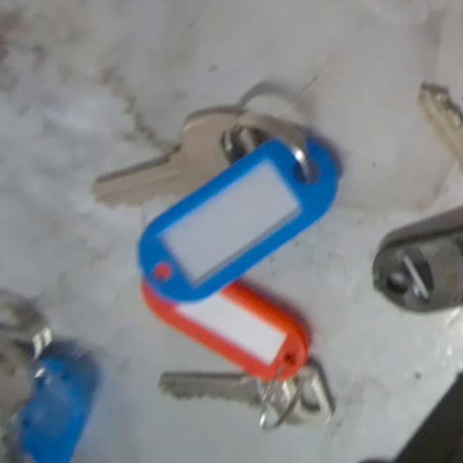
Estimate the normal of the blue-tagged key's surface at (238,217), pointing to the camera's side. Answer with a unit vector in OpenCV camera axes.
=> (-0.46, 0.26, -0.85)
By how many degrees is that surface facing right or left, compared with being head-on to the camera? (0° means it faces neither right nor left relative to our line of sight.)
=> 28 degrees left.
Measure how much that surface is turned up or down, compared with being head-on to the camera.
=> 16 degrees down.
